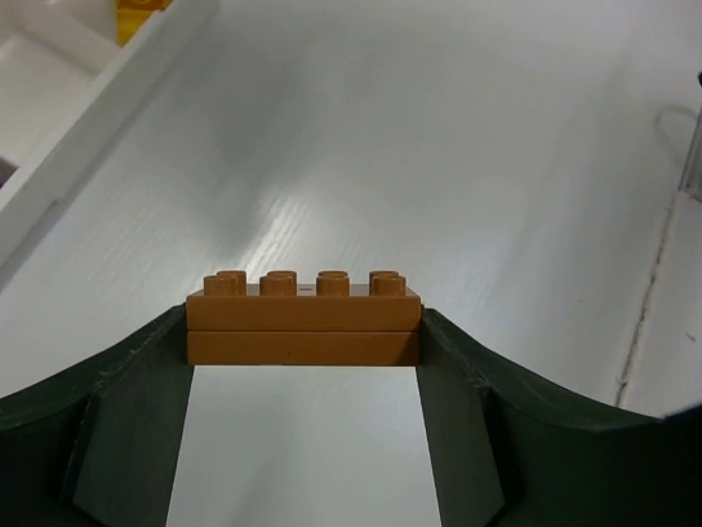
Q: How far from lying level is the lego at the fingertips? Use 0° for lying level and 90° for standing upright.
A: 15 degrees.
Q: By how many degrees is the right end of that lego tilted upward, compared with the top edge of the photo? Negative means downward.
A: 1
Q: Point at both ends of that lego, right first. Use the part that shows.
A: 421,304 and 186,309
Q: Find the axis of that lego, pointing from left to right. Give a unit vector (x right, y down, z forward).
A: [1.00, -0.02, 0.05]
